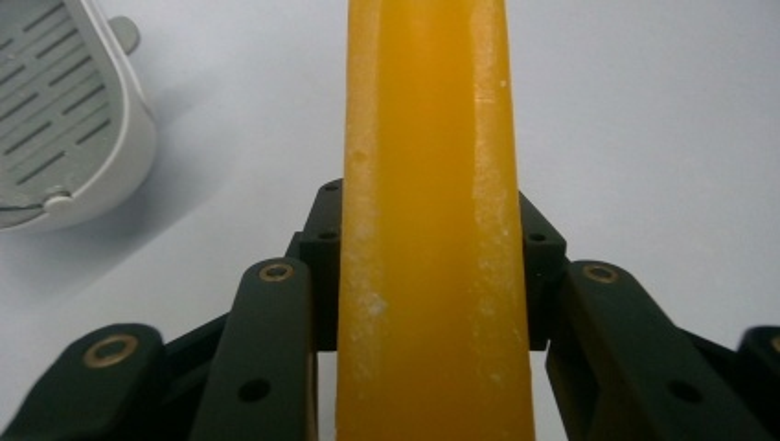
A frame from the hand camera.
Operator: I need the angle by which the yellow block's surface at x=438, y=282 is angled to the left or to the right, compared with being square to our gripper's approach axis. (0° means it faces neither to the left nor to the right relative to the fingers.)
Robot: 1° to the left
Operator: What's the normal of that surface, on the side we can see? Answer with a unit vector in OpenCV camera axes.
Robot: [-0.01, -0.22, -0.97]
